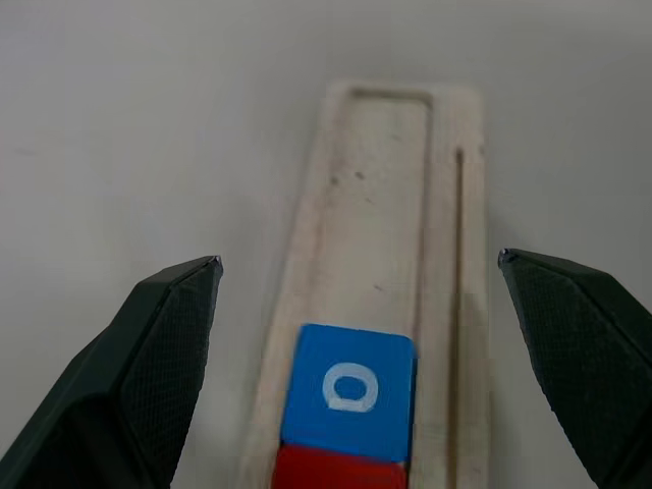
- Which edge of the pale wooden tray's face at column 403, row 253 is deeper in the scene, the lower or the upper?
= Upper.
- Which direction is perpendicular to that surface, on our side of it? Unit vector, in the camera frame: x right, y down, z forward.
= x=-0.09, y=-0.46, z=-0.88
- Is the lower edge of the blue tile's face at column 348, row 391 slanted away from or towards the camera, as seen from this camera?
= Towards.
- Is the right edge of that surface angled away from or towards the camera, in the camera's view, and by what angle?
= 2 deg towards.
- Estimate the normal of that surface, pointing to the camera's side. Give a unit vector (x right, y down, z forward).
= x=-0.09, y=-0.52, z=-0.85
